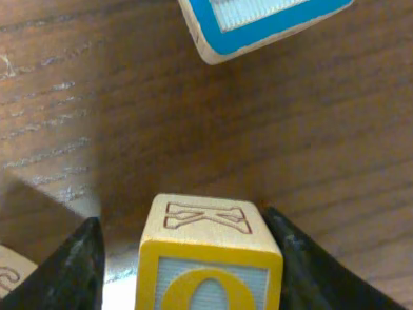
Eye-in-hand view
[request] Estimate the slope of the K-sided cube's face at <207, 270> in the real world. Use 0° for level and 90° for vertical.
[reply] 2 degrees
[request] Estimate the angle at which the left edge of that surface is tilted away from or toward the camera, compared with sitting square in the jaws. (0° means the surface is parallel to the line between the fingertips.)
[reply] 0 degrees
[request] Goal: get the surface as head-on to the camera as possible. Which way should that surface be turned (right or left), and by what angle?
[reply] Turn it 5 degrees left
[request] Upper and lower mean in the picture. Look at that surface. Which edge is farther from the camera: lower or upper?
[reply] Lower
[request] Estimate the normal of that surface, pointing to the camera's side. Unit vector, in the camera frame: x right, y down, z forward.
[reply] [0.09, 0.17, -0.98]
